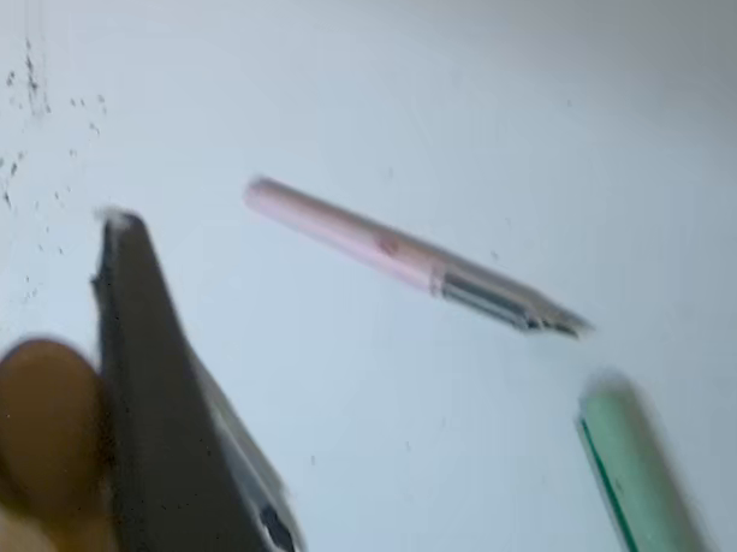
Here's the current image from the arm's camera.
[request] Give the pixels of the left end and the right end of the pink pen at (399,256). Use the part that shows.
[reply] (246,188) and (583,336)
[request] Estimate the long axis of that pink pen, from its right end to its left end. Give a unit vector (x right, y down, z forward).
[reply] [-0.89, -0.31, 0.35]
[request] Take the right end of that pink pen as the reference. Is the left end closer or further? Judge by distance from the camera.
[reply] further
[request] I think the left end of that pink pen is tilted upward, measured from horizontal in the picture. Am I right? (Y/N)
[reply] Y
